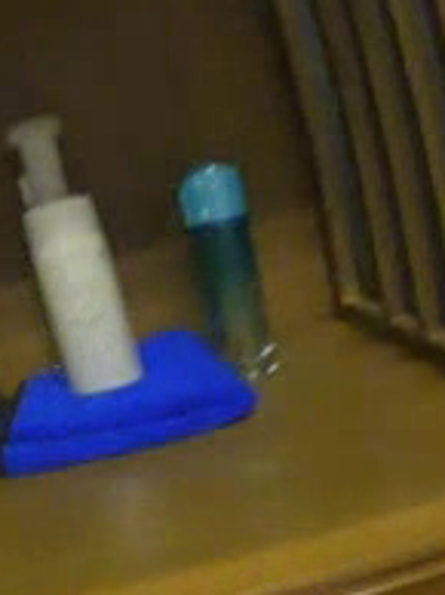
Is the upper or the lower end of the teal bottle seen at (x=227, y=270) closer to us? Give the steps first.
Ends: lower (x=246, y=380); upper (x=205, y=160)
Axis, upper to lower (right, down, forward): (0.16, 0.93, 0.33)
Result: upper
